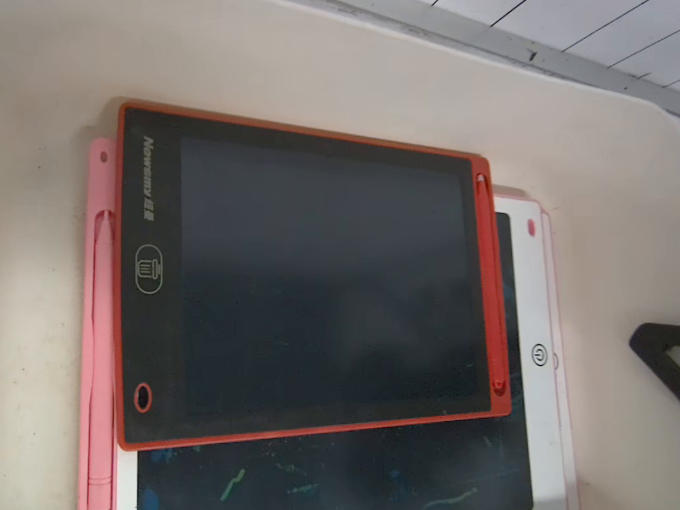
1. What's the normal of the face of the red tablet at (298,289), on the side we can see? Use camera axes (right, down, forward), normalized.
(0.58, -0.18, -0.79)
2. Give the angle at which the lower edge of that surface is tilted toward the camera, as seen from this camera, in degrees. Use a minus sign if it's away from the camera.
8
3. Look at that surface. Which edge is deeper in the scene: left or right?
The right edge
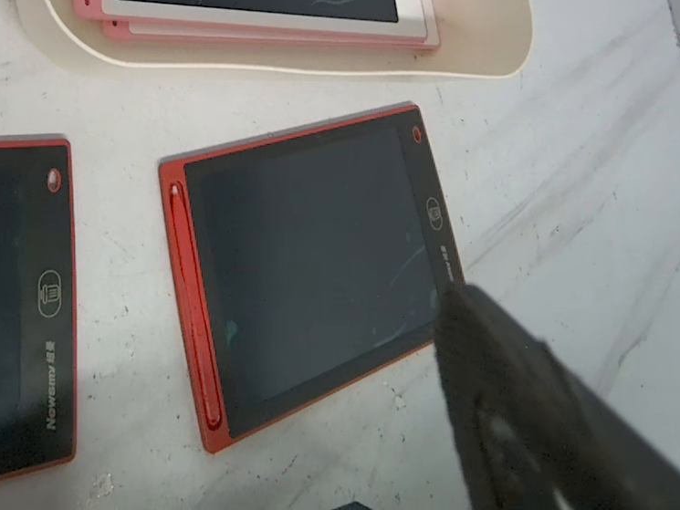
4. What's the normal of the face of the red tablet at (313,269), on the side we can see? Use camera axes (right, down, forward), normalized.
(0.68, 0.04, -0.73)
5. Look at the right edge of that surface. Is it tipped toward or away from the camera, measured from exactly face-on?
Away from the camera
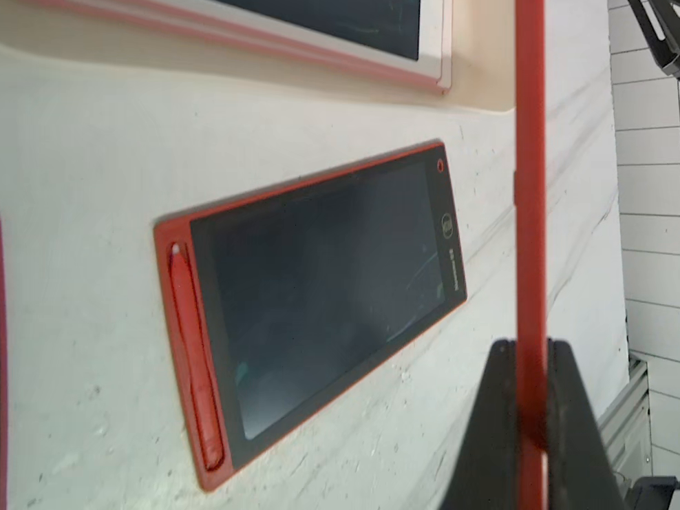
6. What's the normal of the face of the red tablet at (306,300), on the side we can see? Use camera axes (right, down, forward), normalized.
(0.58, 0.12, -0.81)
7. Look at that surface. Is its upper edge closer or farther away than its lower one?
Closer
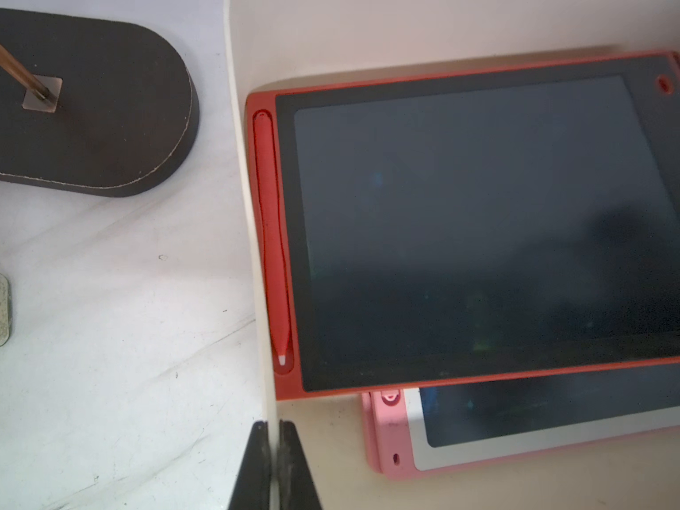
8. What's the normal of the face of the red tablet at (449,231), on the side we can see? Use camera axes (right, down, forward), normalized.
(0.22, -0.14, -0.96)
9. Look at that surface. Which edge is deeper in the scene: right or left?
The right edge
